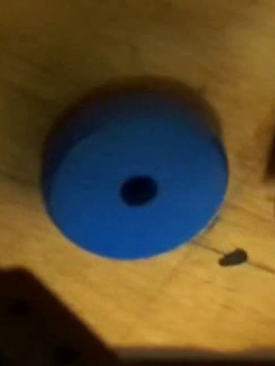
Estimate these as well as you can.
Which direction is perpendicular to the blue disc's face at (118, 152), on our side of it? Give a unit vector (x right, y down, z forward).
(0.13, 0.55, -0.82)
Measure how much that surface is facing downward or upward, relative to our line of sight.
32° downward
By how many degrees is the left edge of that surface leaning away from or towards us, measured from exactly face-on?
8° towards us
